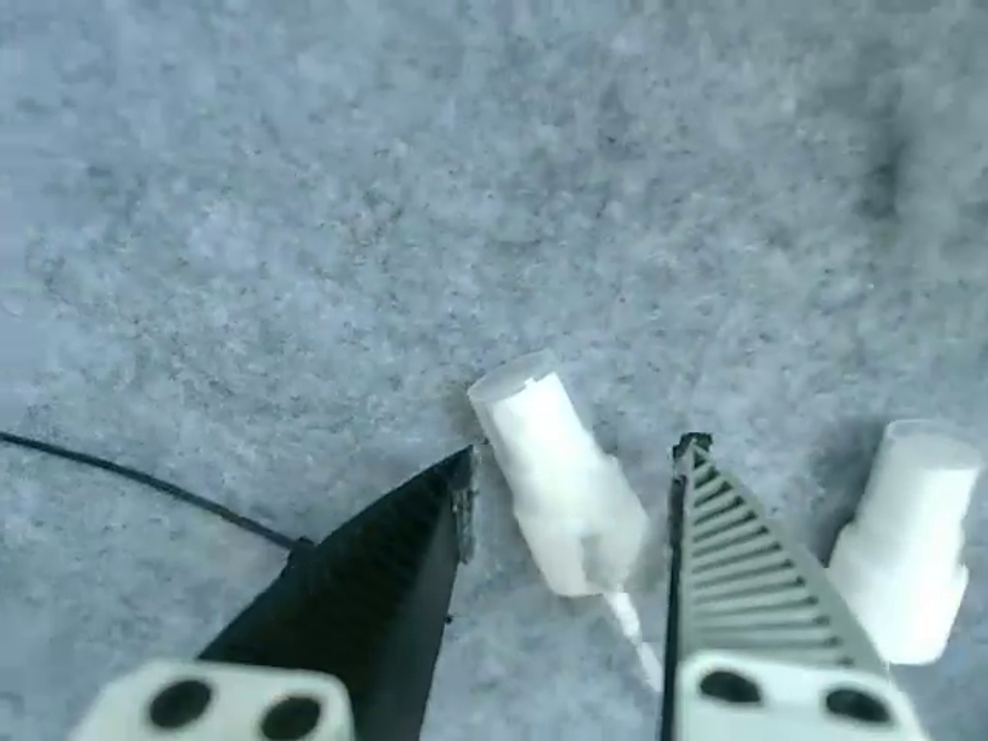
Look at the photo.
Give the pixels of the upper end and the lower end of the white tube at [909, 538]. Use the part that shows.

[933, 421] and [884, 659]

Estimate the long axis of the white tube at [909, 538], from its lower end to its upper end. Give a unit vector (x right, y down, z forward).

x=0.09, y=-0.98, z=-0.17

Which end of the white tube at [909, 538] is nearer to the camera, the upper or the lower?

Upper

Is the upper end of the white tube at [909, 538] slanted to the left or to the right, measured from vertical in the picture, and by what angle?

12° right

